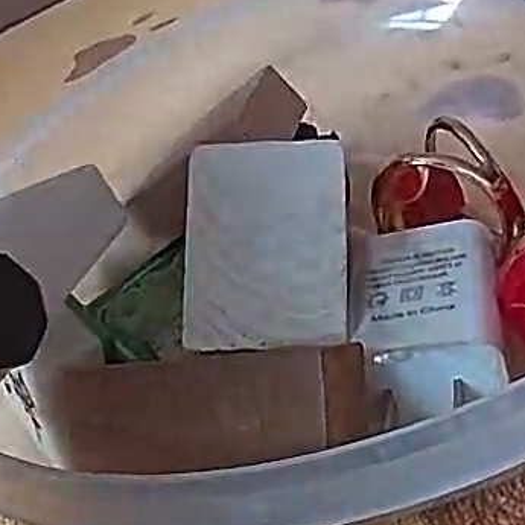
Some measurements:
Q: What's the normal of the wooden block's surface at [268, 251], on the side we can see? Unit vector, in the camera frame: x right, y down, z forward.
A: [-0.07, -0.38, -0.92]
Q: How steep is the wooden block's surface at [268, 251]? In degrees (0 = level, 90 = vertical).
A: 36°
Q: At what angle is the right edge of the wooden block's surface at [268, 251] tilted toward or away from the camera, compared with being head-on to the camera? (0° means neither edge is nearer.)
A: 4° toward
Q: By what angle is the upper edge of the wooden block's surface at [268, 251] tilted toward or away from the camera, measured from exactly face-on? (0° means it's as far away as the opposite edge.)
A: 23° away
